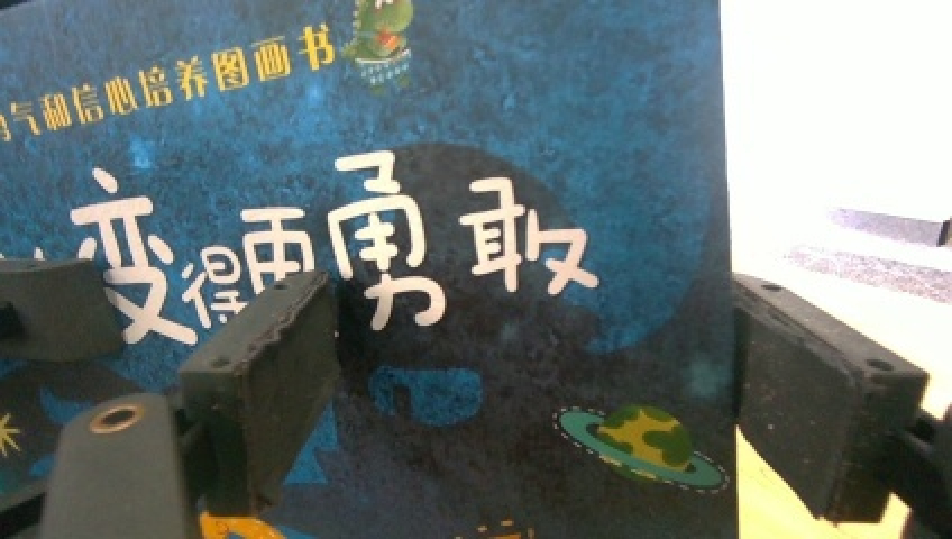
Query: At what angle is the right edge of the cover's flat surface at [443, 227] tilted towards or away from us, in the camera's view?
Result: 12° towards us
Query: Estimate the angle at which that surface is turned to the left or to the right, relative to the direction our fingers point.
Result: 9° to the left
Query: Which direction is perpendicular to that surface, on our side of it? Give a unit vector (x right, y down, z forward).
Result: (-0.15, 0.20, -0.97)
